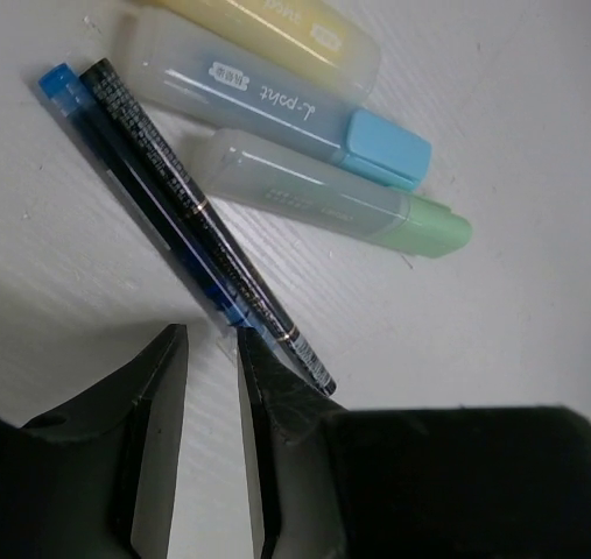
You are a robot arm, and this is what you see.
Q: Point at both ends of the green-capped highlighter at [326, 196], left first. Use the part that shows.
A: [195, 152] and [466, 245]
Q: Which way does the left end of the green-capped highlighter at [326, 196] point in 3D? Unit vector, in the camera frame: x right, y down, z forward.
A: (-0.79, -0.17, -0.59)
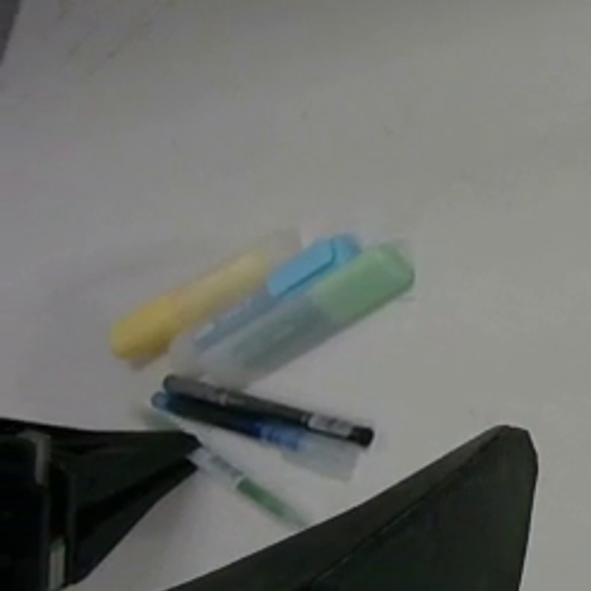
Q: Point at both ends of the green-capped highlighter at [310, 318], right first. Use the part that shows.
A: [411, 258] and [200, 384]
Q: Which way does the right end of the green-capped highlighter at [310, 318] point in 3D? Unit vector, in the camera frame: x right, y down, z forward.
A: (0.68, -0.46, -0.57)
